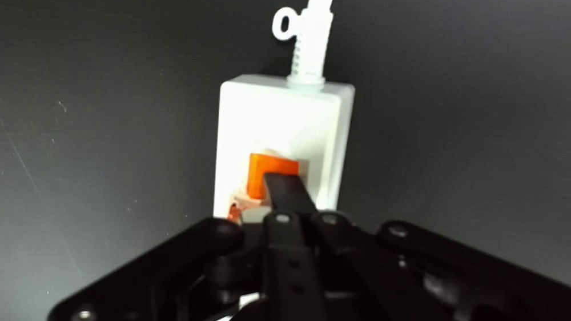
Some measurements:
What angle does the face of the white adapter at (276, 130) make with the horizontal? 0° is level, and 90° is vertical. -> 10°
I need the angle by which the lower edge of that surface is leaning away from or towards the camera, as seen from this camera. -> 14° away
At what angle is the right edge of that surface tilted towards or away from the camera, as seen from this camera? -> 8° towards
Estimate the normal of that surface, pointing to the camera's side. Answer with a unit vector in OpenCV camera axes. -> [-0.12, 0.31, -0.95]
